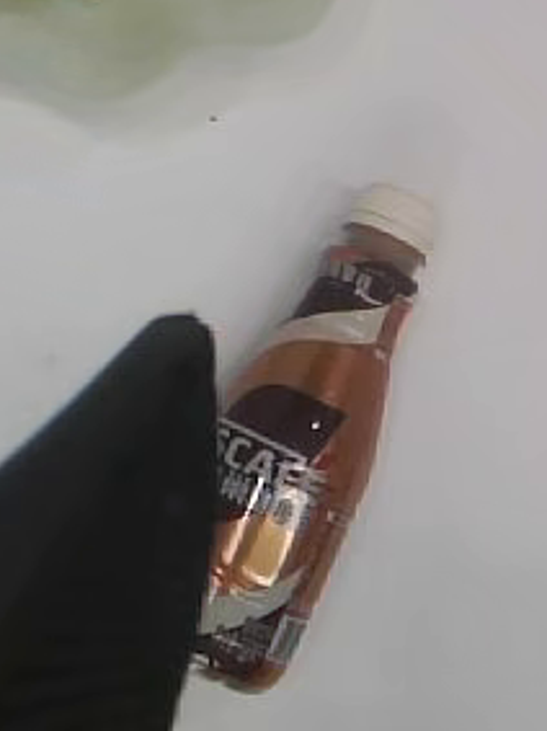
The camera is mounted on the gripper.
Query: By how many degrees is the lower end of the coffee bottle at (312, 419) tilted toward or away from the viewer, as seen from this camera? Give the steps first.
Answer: Ends: lower (223, 682); upper (390, 187)
Axis, upper to lower (right, down, forward): (-0.32, 0.93, -0.19)
Result: 10 deg toward
